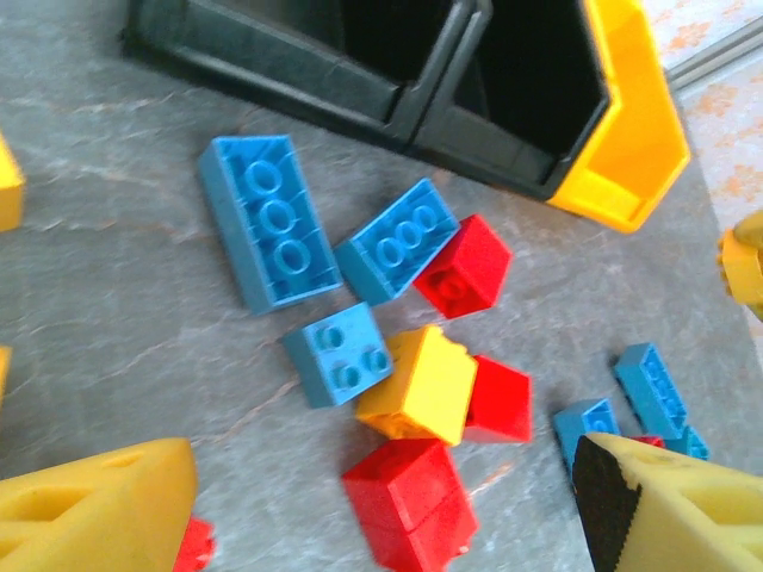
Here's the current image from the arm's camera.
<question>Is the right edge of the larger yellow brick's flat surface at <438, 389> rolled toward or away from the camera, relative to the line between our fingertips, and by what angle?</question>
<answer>Away by 38°.</answer>
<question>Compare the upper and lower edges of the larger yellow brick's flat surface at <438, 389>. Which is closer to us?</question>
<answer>Lower.</answer>
